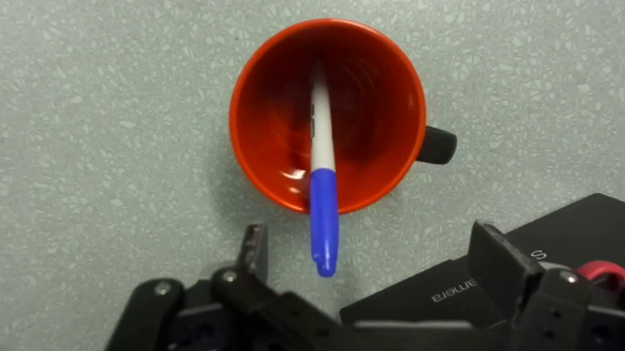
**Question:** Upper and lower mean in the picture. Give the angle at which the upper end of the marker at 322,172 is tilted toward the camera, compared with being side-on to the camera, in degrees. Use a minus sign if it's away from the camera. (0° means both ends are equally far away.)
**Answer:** -40

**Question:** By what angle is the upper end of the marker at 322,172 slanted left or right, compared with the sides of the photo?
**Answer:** 1° left

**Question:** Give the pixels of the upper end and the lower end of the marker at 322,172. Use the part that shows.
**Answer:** 320,64 and 325,277

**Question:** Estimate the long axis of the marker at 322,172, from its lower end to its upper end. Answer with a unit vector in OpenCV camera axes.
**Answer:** (0.00, -0.80, 0.60)

